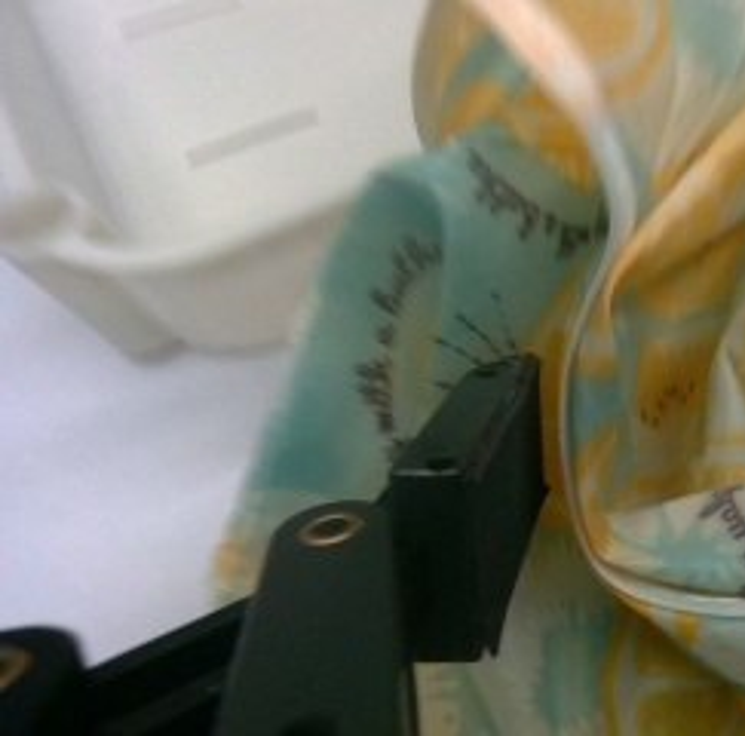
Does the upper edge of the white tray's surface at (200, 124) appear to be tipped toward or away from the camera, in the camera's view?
Away
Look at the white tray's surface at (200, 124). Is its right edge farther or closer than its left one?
Closer
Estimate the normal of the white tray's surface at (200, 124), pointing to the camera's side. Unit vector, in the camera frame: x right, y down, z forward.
[-0.26, -0.50, -0.83]
